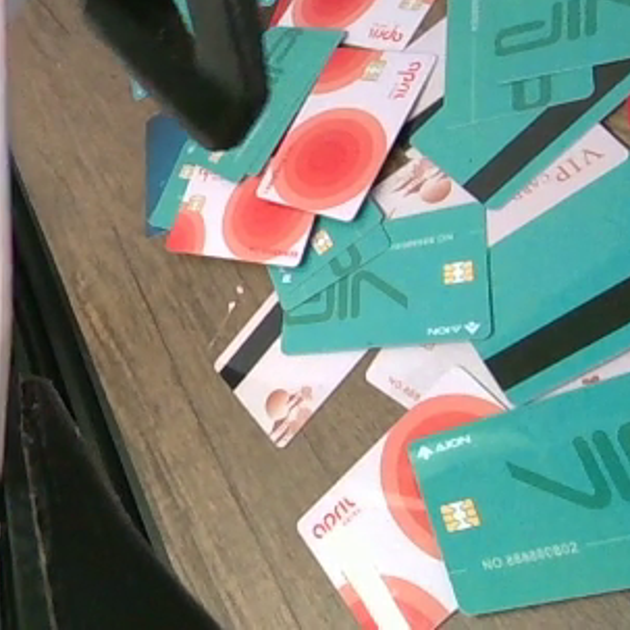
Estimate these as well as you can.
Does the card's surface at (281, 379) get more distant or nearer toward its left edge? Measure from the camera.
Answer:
More distant.
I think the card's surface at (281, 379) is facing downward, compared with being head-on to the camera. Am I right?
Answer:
No.
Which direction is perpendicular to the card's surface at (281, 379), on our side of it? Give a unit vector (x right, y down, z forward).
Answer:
x=-0.54, y=-0.34, z=-0.77
